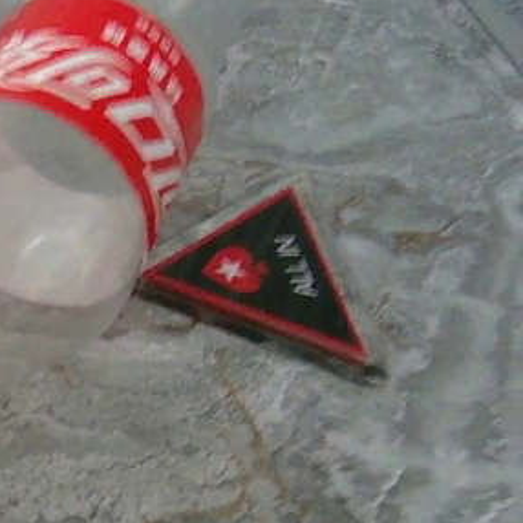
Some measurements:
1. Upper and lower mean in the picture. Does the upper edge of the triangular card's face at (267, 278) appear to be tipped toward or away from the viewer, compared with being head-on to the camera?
away
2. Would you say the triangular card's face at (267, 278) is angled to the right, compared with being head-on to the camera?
yes
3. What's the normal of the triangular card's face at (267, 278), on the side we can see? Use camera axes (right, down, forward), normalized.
(0.32, -0.61, -0.73)
